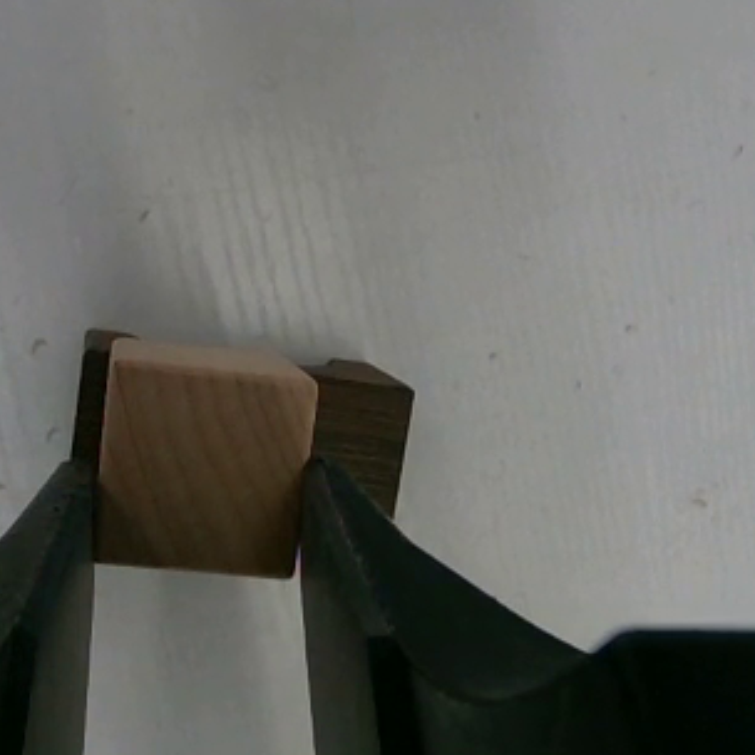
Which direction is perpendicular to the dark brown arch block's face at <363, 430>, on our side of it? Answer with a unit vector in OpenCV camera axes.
x=0.30, y=0.15, z=-0.94
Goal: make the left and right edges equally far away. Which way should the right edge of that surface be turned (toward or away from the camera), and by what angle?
turn it 17° toward the camera
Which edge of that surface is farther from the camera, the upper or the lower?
lower
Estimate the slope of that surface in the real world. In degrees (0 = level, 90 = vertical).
2°
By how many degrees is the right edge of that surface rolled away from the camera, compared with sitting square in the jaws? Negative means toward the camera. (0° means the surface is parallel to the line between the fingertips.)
9
